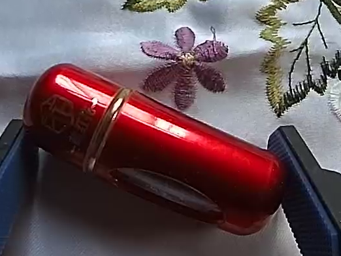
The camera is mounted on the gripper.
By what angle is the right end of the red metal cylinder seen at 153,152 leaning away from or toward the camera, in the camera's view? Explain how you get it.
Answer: Ends: right 279,204; left 30,91
Axis, left to right (right, down, forward): x=0.91, y=0.42, z=0.06
Result: away from the camera by 3°
